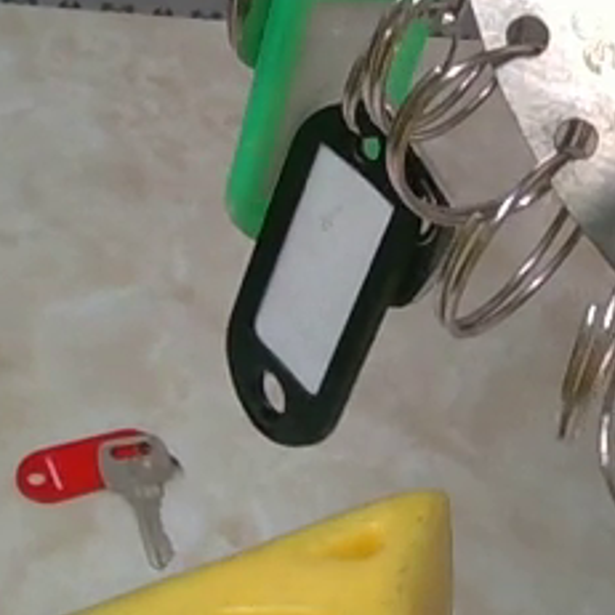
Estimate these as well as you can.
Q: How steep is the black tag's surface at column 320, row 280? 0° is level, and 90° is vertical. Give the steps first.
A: Normal (right, down, forward): (-0.74, 0.27, -0.62)
Up: (0.23, -0.72, -0.66)
Result: 87 degrees.
